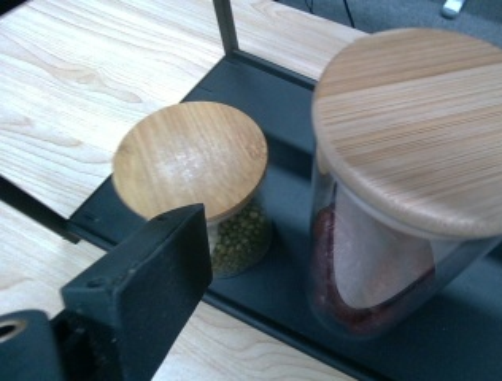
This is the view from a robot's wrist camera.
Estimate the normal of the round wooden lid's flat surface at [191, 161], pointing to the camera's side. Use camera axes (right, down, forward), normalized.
[-0.10, -0.50, -0.86]
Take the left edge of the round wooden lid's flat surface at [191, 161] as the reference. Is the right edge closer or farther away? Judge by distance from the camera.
Closer
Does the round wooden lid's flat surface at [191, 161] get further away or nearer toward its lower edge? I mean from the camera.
Nearer
